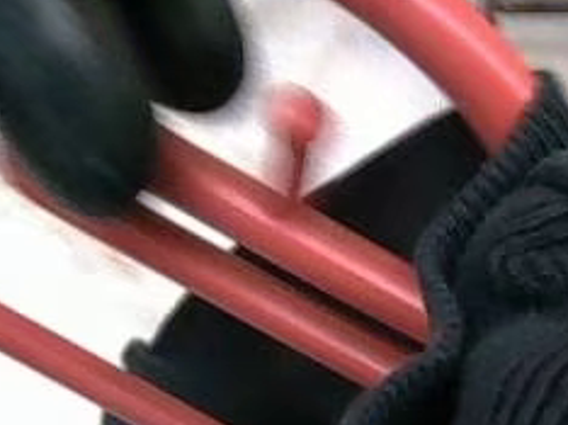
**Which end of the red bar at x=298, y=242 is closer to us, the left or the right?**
Right

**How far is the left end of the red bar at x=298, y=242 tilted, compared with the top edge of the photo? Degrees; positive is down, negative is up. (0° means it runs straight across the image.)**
-32

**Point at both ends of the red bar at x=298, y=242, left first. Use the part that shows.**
x=151, y=150 and x=433, y=327

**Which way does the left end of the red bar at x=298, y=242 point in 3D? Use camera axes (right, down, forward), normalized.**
[-0.68, -0.42, 0.60]

